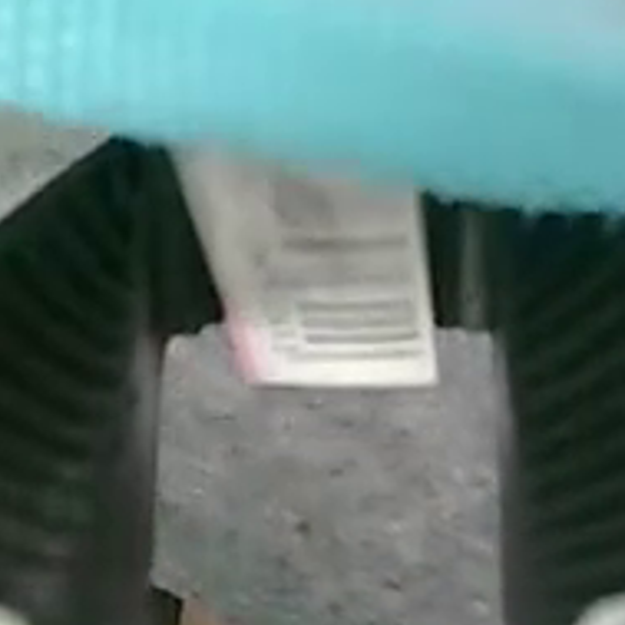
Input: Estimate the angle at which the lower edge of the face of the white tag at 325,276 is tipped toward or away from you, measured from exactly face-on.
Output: Away by 55 degrees
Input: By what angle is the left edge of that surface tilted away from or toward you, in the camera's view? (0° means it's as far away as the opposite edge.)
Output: Toward by 1 degree
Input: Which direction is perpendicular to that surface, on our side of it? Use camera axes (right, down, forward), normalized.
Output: [0.00, 0.83, -0.56]
